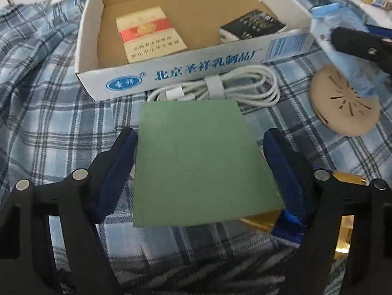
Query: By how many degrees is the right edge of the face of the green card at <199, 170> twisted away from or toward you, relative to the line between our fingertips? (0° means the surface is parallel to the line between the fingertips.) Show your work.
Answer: Normal (right, down, forward): [0.08, -0.60, -0.79]
Line between the fingertips: [1.00, 0.01, -0.01]
Result: 5° away from me.
